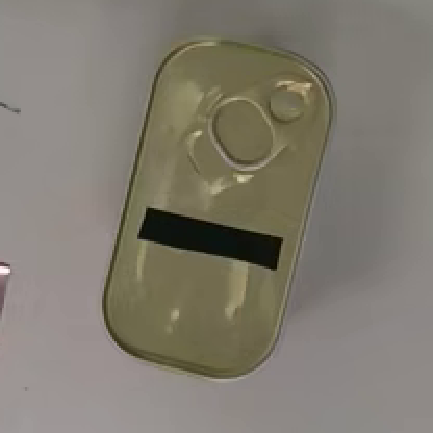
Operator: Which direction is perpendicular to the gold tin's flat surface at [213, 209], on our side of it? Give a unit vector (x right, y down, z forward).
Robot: (-0.07, -0.03, -1.00)
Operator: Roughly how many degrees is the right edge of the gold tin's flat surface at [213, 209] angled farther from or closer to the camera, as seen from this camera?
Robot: 4 deg closer
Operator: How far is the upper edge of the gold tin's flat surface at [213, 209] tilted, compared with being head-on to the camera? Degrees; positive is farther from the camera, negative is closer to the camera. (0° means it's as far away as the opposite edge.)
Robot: 2
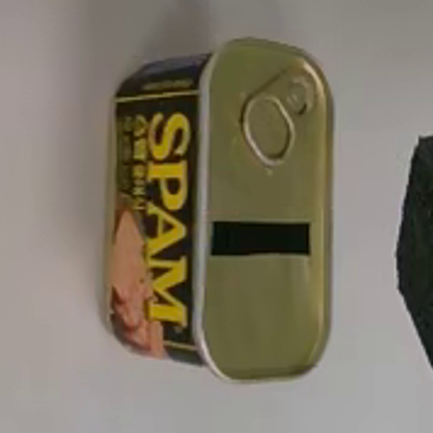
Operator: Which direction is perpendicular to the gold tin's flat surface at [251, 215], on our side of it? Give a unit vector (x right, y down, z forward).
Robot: (0.62, 0.04, -0.78)
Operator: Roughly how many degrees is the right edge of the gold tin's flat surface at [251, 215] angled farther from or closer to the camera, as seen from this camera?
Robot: 41 deg farther
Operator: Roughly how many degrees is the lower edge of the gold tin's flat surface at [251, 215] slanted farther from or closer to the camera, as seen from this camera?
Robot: 3 deg farther
